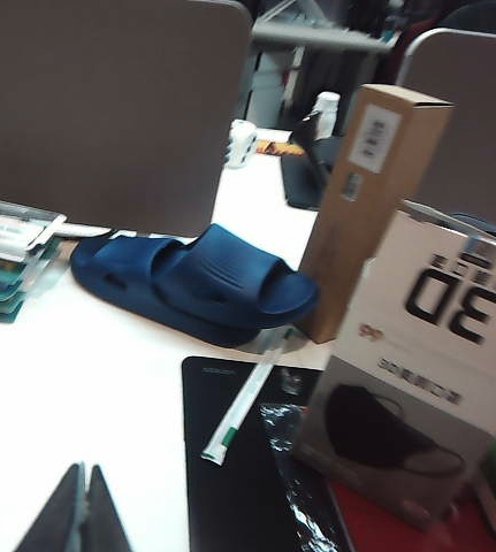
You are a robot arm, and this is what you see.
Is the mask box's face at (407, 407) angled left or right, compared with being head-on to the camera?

left

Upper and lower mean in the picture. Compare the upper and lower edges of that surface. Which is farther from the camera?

lower

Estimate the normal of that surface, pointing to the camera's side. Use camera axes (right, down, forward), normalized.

(-0.46, 0.35, -0.82)

